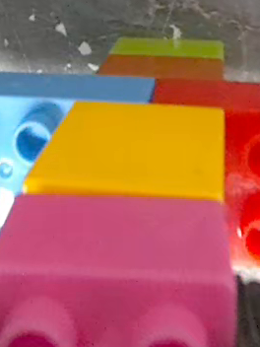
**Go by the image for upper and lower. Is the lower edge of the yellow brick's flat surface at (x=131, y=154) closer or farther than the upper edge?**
Closer.

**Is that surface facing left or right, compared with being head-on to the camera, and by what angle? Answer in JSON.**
{"direction": "right", "degrees": 6}

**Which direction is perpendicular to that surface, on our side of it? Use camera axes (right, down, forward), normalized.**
(0.04, -0.91, -0.41)

